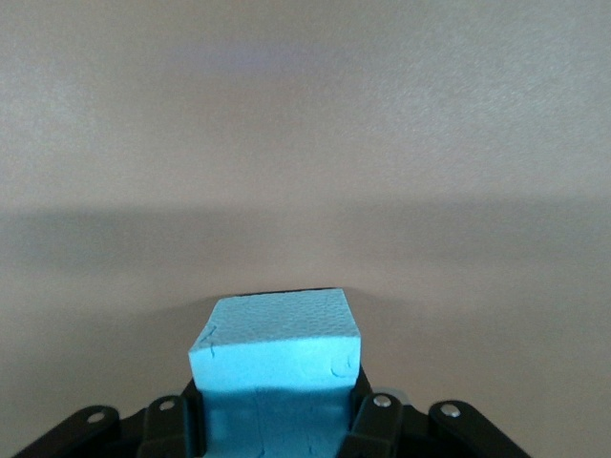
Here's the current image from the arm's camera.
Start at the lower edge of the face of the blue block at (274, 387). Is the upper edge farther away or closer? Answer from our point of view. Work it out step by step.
Normal (right, down, forward): x=0.02, y=0.11, z=-0.99
Result: closer
